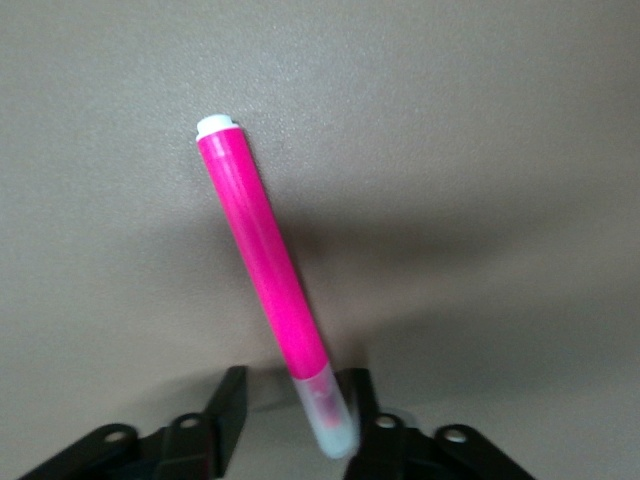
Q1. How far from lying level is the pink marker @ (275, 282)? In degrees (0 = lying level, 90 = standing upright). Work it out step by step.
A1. Ends: upper (213, 115); lower (341, 456)
Axis, lower to upper (right, down, forward): x=-0.32, y=-0.93, z=-0.19
Up: x=0.03, y=0.19, z=-0.98
Result: 0 degrees.

